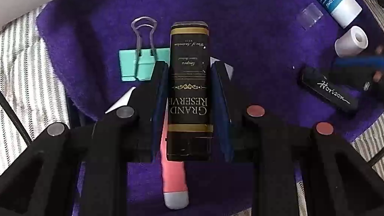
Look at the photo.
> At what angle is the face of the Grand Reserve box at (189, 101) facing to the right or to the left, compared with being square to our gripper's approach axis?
6 degrees left
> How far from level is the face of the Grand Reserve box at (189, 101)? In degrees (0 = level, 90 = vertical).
11 degrees
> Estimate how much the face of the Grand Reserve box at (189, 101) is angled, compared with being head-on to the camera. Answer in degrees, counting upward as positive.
6
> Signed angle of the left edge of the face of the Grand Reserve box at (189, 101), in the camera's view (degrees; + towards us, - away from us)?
-3
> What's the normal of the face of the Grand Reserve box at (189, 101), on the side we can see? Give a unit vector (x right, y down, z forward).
(-0.04, -0.08, -1.00)
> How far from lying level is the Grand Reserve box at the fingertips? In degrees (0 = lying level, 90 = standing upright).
6 degrees
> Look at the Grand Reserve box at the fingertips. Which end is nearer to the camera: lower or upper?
Lower
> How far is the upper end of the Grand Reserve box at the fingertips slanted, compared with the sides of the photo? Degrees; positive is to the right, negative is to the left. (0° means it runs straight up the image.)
0
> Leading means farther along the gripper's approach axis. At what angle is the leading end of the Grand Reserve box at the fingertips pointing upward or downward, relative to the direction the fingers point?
45 degrees up
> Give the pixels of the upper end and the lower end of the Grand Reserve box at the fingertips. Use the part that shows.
(189, 21) and (189, 161)
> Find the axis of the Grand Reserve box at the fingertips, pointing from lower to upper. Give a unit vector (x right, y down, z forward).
(-0.01, -1.00, 0.08)
